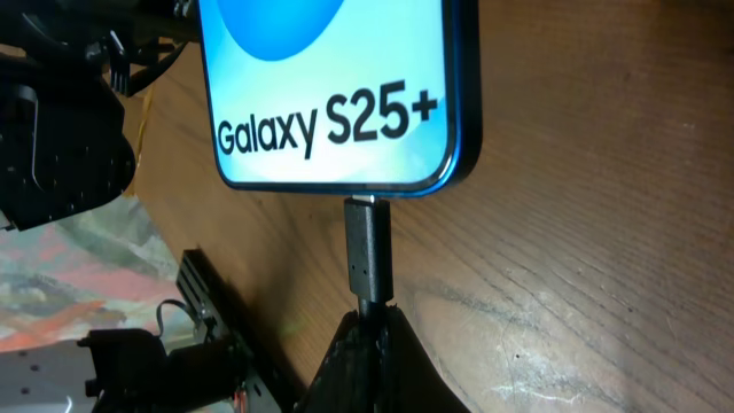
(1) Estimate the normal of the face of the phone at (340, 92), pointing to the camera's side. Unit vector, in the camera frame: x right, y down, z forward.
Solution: (-0.63, 0.18, -0.75)
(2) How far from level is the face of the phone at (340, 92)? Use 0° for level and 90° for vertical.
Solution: 13°
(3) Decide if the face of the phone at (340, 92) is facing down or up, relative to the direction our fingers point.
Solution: Up
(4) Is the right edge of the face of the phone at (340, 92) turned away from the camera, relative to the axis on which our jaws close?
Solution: No
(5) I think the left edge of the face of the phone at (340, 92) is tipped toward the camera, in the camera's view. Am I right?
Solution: No
